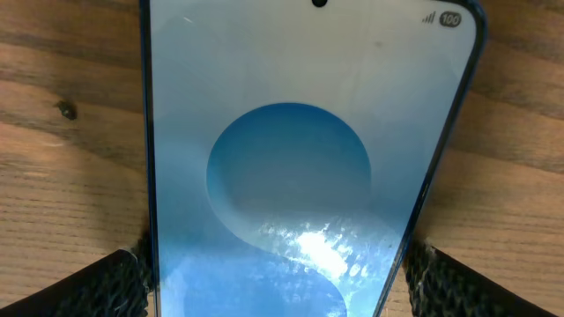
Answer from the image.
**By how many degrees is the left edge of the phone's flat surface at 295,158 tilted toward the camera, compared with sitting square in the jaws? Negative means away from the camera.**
1

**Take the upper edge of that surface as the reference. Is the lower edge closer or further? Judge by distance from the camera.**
Further

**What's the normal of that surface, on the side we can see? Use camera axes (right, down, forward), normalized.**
(0.01, 0.39, -0.92)

